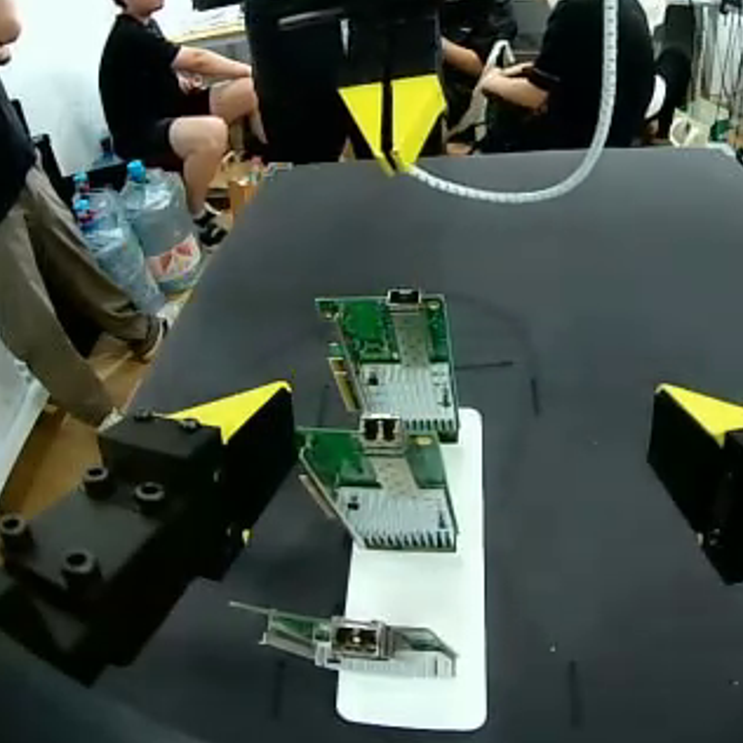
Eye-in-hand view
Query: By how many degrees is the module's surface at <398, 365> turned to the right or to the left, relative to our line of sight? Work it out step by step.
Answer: Normal (right, down, forward): x=-0.13, y=0.74, z=-0.66
Result: to the left by 7°
